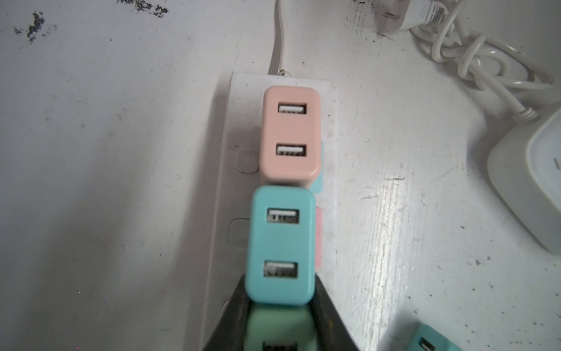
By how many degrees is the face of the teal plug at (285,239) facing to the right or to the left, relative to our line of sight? 3 deg right
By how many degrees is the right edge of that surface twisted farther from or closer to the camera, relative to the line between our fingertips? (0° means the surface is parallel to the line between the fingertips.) 0 deg
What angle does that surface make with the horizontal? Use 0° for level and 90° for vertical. 3 deg
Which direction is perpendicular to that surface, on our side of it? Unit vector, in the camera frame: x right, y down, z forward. x=0.02, y=-0.23, z=-0.97
